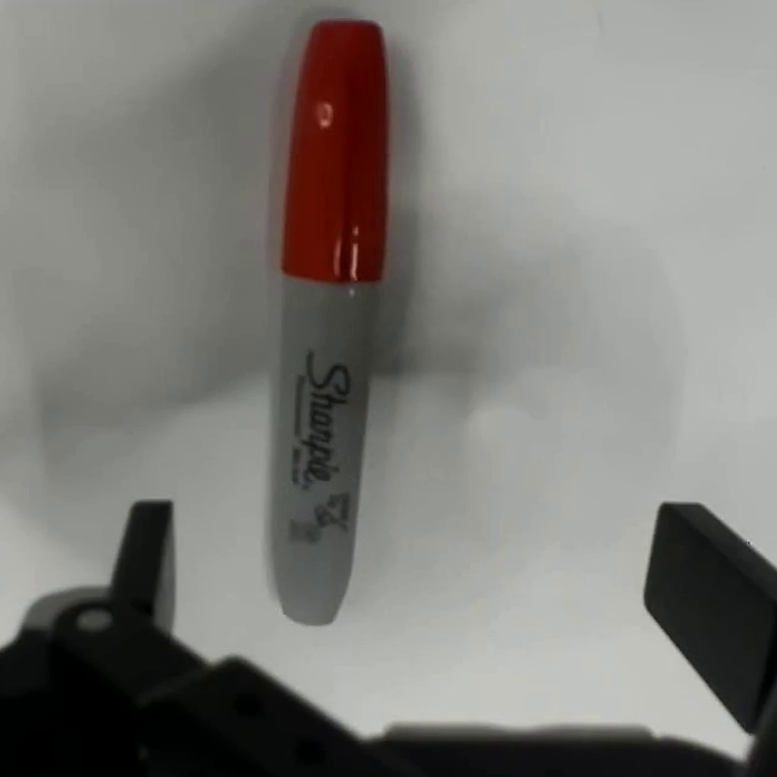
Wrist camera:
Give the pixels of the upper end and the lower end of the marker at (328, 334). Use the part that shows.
(353, 20) and (306, 623)
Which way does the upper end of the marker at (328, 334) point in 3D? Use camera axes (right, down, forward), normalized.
x=0.09, y=-0.95, z=-0.29
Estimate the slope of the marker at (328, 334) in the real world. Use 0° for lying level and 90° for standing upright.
0°
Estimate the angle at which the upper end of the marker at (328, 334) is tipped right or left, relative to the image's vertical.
4° right
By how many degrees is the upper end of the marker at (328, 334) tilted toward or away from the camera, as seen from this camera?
15° toward
